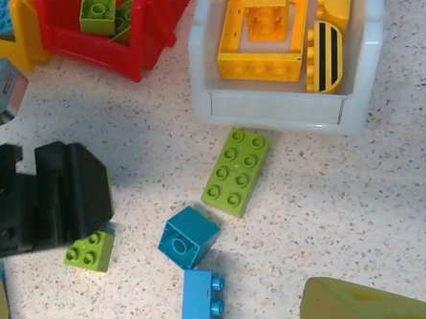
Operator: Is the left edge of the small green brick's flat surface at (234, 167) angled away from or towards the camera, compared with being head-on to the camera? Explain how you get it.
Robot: Normal (right, down, forward): x=-0.20, y=-0.32, z=-0.93
Result: away
